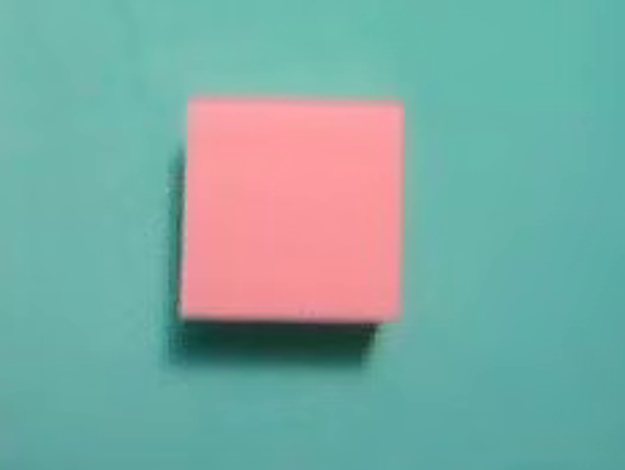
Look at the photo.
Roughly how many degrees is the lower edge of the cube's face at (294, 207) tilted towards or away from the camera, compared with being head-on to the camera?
0 deg.

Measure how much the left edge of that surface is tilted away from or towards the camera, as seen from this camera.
1 deg towards.

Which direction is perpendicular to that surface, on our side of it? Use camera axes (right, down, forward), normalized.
(0.02, 0.02, -1.00)

